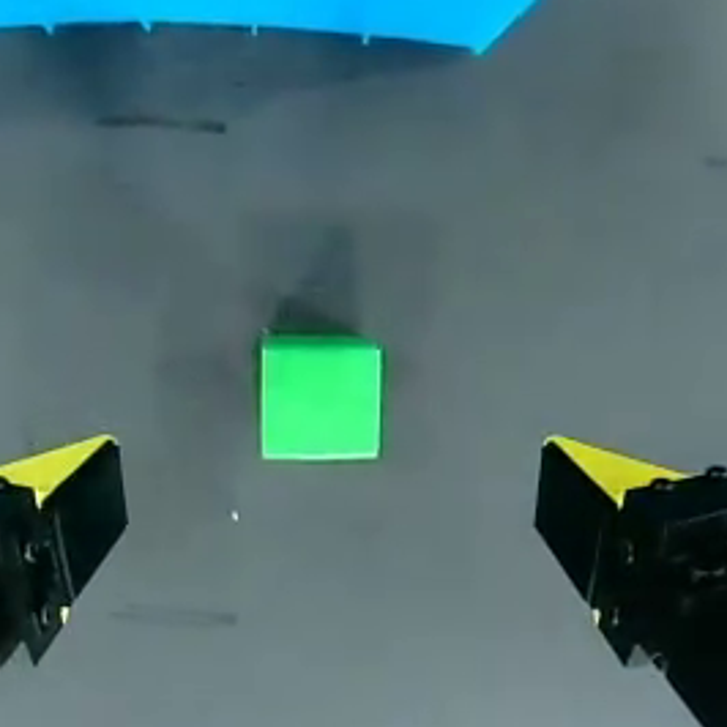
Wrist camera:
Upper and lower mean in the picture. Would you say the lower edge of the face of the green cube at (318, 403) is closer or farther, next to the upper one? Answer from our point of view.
farther
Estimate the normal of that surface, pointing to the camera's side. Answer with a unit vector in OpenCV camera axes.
(0.14, 0.14, -0.98)
